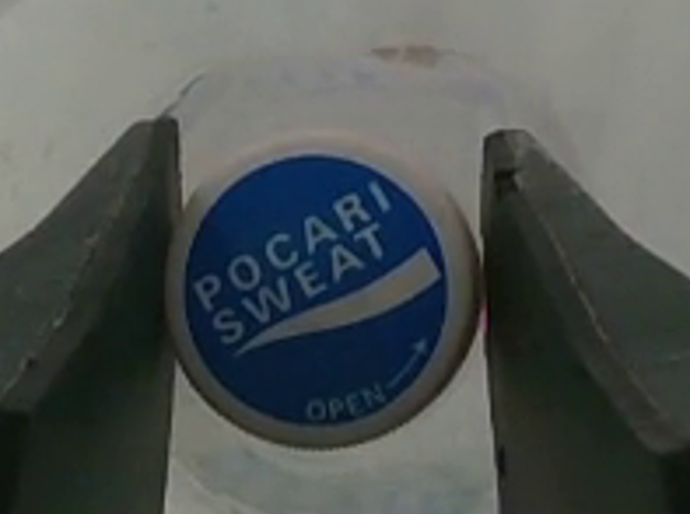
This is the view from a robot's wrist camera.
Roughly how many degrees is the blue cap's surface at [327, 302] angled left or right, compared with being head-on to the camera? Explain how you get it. Normal (right, down, forward): x=-0.05, y=0.00, z=-1.00
Result: 4 degrees left
